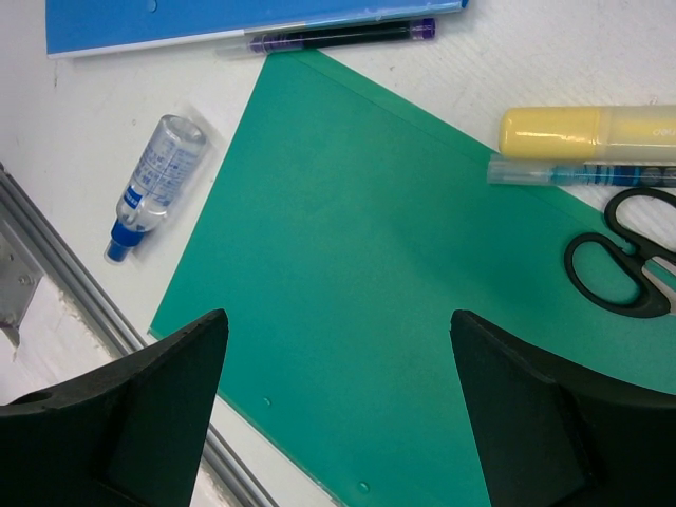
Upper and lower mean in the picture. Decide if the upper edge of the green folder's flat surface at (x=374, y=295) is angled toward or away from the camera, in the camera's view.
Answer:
toward the camera
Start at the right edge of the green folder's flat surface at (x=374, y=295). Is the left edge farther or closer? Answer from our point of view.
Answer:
farther
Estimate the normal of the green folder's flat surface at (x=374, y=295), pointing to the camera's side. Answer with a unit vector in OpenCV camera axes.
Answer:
x=-0.42, y=0.14, z=-0.90
